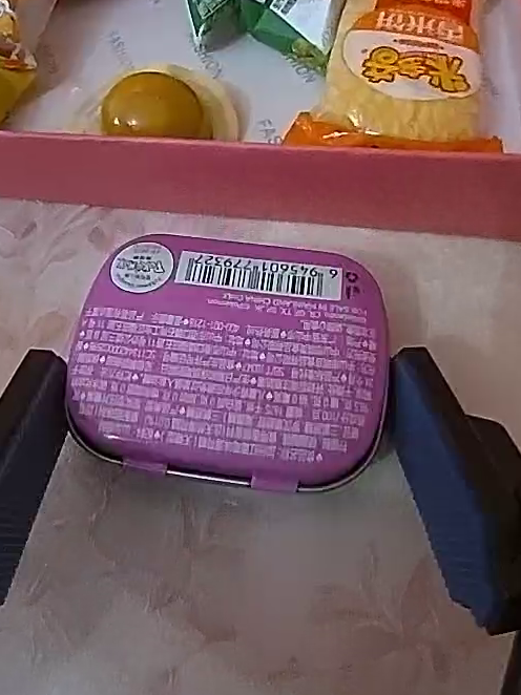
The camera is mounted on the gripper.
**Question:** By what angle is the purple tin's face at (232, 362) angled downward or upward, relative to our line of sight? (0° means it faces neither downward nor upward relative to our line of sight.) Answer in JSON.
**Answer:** {"direction": "up", "degrees": 23}

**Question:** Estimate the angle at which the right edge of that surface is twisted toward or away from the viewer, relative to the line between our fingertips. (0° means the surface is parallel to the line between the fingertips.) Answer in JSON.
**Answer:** {"direction": "toward", "degrees": 3}

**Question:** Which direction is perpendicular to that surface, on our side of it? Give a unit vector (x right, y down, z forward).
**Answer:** (0.00, -0.42, -0.91)

